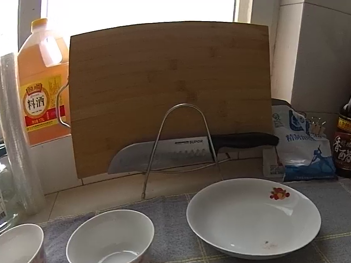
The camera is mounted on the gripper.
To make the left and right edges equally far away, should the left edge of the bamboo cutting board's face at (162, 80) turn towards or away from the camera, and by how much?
Turn it 7 deg away from the camera

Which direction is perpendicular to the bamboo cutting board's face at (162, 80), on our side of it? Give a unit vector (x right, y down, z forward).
(0.16, -0.02, -0.99)

